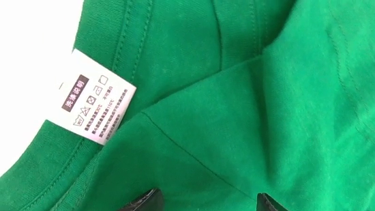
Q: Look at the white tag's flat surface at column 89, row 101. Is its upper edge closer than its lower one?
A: Yes.
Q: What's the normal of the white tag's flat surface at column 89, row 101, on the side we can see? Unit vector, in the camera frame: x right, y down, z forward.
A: (0.25, 0.19, -0.95)
